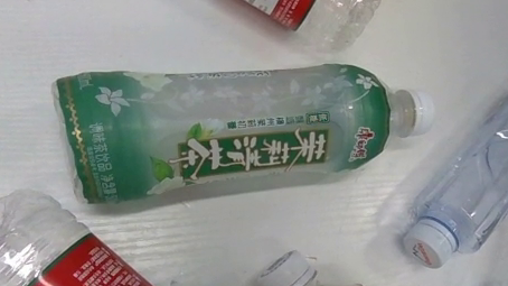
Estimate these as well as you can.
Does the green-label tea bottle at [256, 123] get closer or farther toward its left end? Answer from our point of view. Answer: closer
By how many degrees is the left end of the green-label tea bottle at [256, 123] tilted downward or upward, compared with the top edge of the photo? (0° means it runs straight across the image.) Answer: downward by 6°
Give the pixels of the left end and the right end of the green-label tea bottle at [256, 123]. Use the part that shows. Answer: [65, 143] and [434, 106]
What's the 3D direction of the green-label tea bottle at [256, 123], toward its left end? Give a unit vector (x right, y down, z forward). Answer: [-0.94, 0.12, -0.30]
